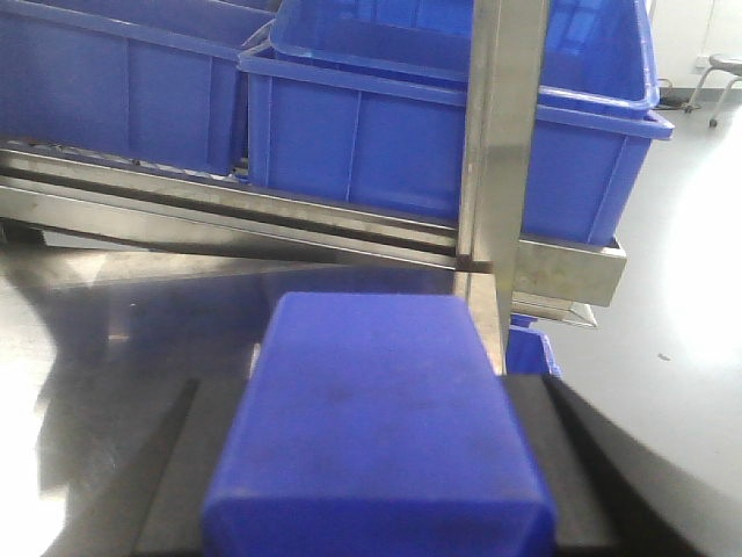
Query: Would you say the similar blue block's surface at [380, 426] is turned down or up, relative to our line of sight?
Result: Up
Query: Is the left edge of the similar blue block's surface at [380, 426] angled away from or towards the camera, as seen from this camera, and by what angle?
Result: 1 degree away
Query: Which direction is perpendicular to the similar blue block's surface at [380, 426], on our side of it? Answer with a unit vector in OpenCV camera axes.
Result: [-0.03, -0.90, -0.44]
